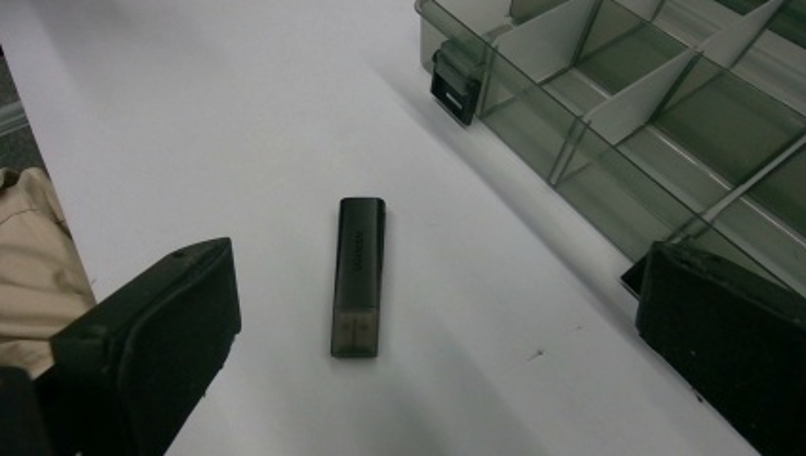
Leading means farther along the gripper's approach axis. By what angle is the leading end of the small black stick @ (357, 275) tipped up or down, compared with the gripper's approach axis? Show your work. Ends: upper (362, 197); lower (352, 356)
Axis, lower to upper (right, down, forward): x=0.01, y=-0.89, z=0.45
Fingers: x=-0.01, y=-0.31, z=0.95
Result: 45° up
